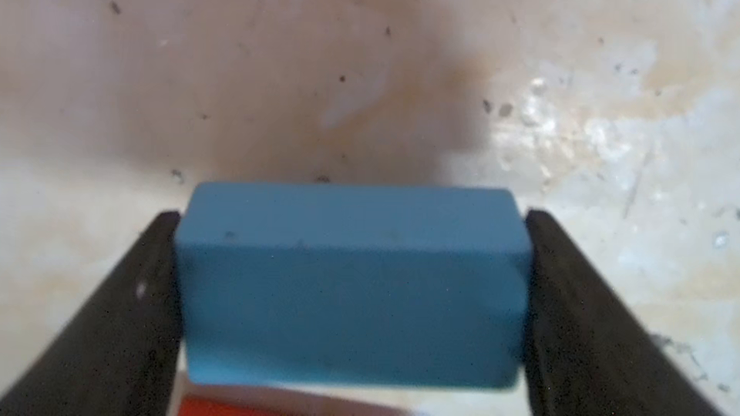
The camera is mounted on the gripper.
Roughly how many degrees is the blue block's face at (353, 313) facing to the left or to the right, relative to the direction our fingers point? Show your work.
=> Normal (right, down, forward): x=-0.01, y=0.63, z=-0.78
Fingers: x=-0.03, y=-0.79, z=0.62
Result: 3° left
